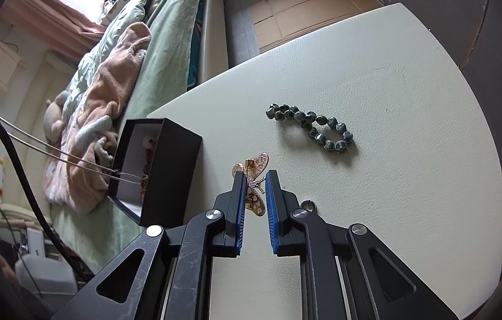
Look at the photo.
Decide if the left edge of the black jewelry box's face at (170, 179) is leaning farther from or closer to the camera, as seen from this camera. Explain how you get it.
Normal (right, down, forward): (0.88, 0.11, -0.47)
Result: Closer.
